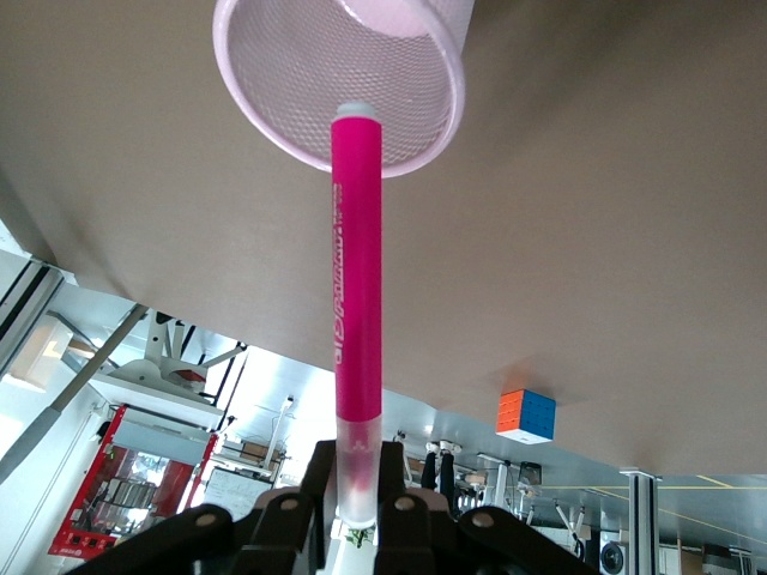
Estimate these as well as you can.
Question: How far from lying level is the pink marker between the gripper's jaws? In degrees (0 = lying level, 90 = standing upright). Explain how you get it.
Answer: Ends: upper (356, 103); lower (359, 527)
Axis, lower to upper (right, down, forward): (0.00, -0.99, -0.16)
Up: (-0.23, 0.86, -0.47)
Result: 50 degrees

